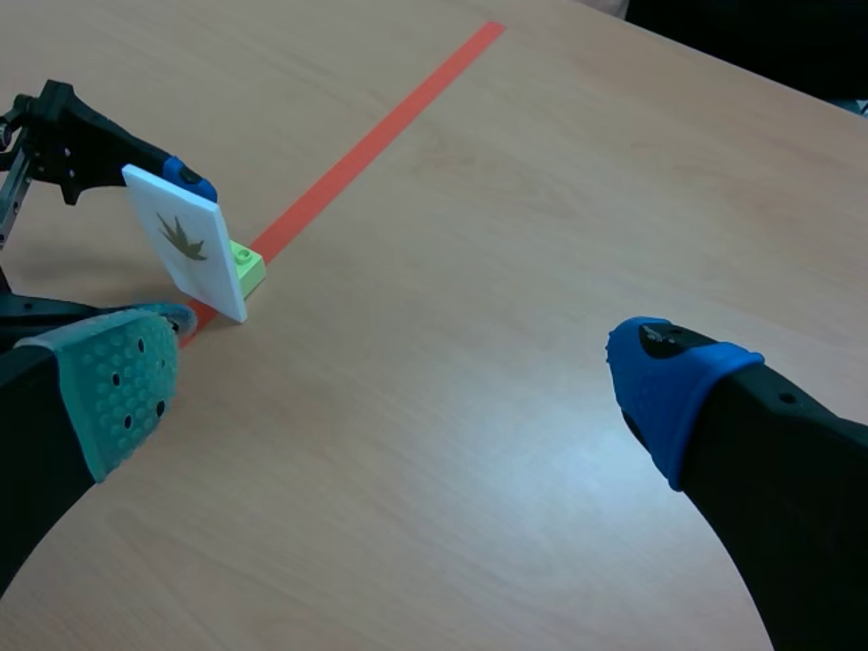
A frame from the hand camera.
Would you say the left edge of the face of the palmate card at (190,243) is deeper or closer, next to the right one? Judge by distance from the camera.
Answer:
Deeper.
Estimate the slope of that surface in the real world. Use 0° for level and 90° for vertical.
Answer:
87°.
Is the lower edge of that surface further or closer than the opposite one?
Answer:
Further.
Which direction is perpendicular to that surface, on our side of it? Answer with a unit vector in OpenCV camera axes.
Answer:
x=-0.43, y=0.72, z=-0.54
